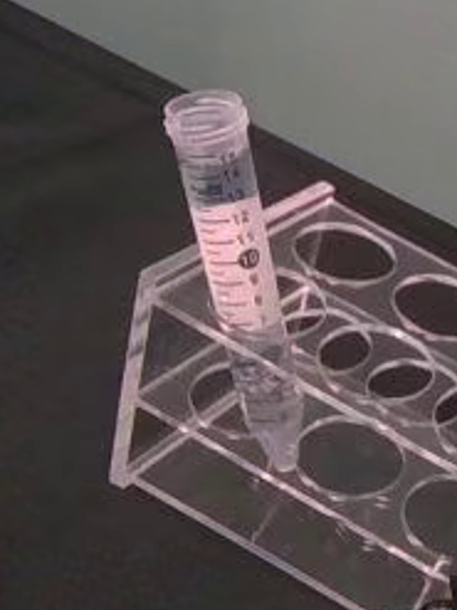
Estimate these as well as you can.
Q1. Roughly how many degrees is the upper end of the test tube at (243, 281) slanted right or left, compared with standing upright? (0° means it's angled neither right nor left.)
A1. Left by 13°

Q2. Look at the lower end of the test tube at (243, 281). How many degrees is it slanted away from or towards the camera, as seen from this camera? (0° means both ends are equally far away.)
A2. Away from the camera by 38°

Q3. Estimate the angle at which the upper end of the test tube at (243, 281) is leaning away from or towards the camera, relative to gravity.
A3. Away from the camera by 11°

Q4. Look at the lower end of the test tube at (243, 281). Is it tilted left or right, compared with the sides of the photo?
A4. Right

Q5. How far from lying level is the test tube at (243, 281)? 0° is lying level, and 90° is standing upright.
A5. 73°

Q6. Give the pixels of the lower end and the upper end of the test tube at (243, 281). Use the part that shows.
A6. (291, 469) and (196, 91)

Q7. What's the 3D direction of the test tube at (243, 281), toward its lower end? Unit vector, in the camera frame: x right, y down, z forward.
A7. x=0.20, y=0.76, z=0.61

